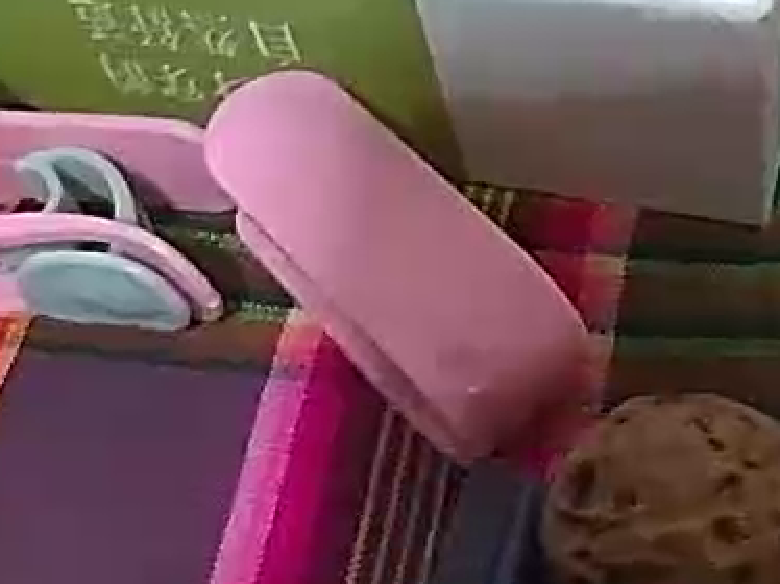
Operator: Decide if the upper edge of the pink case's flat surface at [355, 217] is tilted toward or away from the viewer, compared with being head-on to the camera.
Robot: Away.
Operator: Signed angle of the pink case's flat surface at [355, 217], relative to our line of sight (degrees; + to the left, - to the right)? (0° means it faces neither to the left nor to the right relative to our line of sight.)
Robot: 14
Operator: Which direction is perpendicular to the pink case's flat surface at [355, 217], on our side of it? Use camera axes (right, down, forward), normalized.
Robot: [-0.19, -0.45, -0.87]
